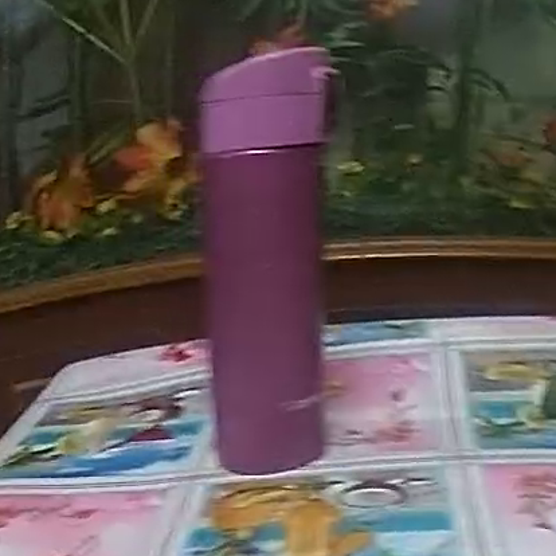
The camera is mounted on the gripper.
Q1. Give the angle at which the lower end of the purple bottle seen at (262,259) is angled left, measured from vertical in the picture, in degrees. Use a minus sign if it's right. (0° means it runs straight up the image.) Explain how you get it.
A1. Ends: lower (273,472); upper (265,49)
Result: -1

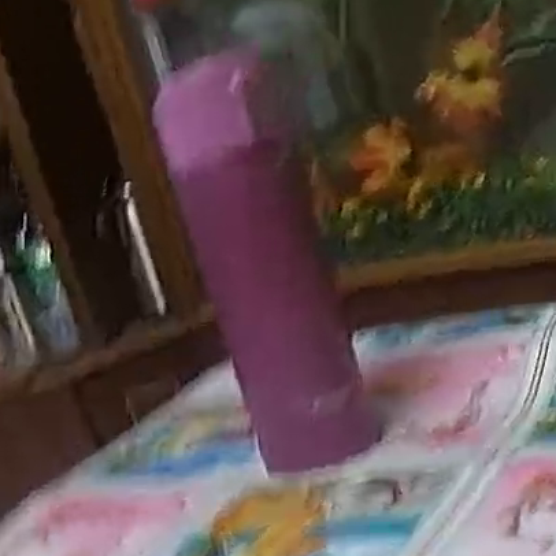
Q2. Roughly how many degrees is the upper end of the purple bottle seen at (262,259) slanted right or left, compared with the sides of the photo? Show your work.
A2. Ends: upper (195,60); lower (330,464)
Result: 19 degrees left

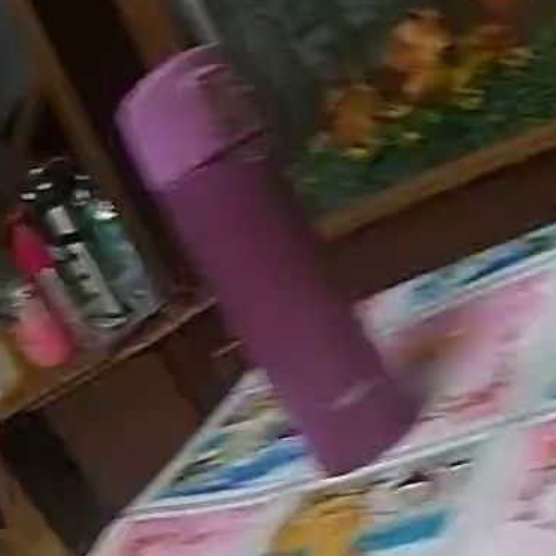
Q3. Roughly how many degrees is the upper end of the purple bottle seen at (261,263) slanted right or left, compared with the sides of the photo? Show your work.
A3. Ends: upper (162,63); lower (371,461)
Result: 28 degrees left

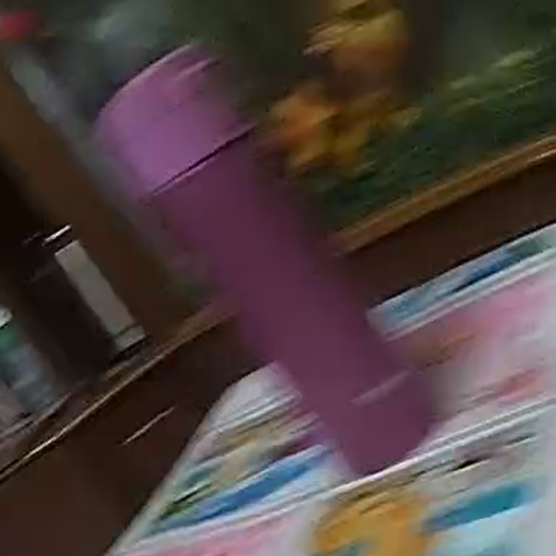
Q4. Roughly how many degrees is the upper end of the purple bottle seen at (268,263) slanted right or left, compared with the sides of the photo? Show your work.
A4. Ends: upper (135,76); lower (399,458)
Result: 35 degrees left

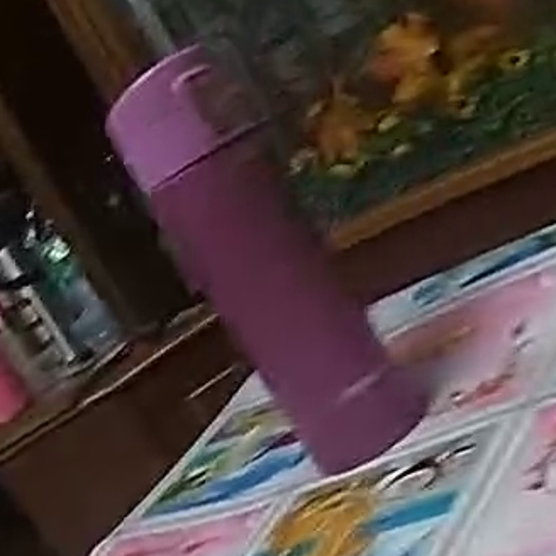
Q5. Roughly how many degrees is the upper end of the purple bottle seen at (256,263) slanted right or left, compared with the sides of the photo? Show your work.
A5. Ends: upper (139,74); lower (378,455)
Result: 32 degrees left

